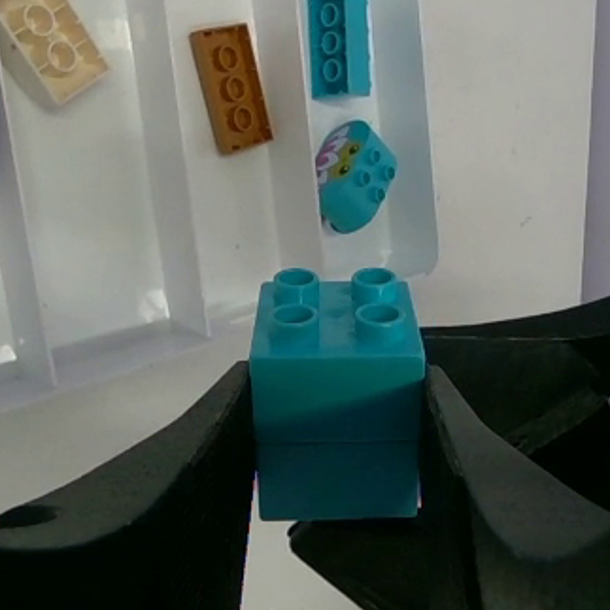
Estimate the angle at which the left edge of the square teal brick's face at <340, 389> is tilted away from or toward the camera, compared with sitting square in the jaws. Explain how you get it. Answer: Normal (right, down, forward): (0.01, 0.45, -0.89)
Line between the fingertips: (1.00, 0.01, -0.09)
Result: 6° toward.
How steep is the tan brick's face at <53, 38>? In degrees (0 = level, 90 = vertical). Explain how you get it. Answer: Normal (right, down, forward): (0.66, 0.10, -0.74)
Up: (0.70, 0.09, -0.71)
Result: 3°.
